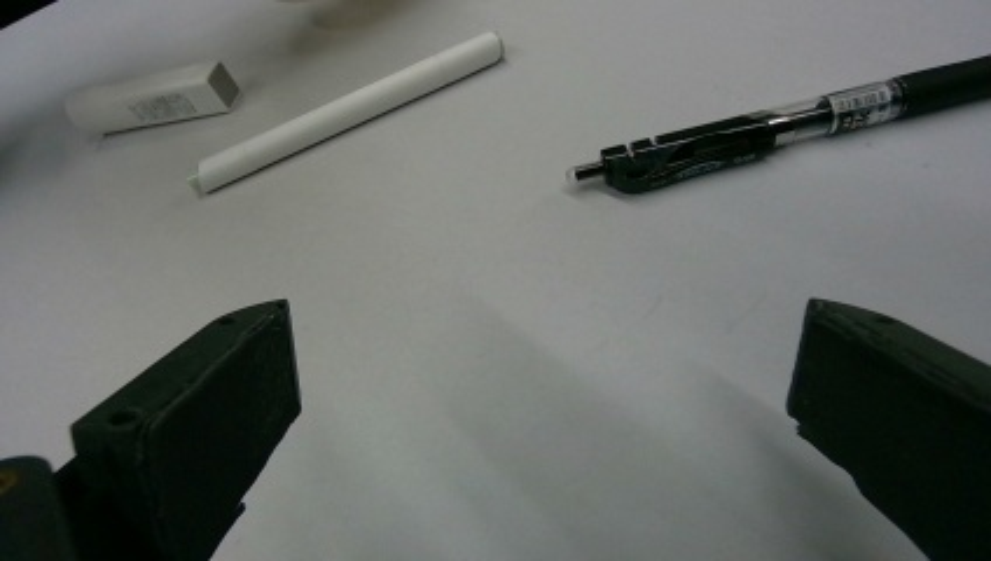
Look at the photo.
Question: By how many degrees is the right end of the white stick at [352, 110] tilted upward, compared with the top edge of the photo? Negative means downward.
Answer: 24

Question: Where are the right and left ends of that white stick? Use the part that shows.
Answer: [503, 43] and [190, 184]

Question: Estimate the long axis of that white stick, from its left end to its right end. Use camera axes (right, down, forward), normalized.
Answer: [0.91, -0.41, 0.01]

